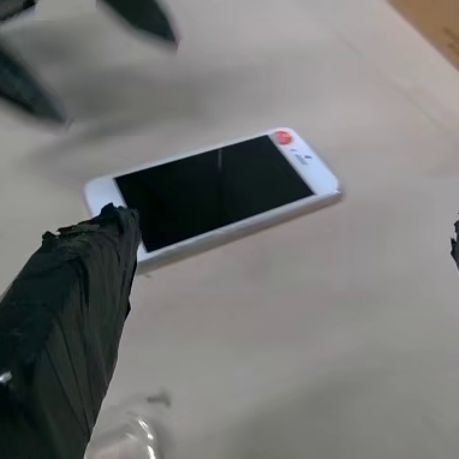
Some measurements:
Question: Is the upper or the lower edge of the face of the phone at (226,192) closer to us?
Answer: Lower

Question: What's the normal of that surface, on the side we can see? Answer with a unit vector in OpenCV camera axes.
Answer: (0.04, -0.60, -0.80)

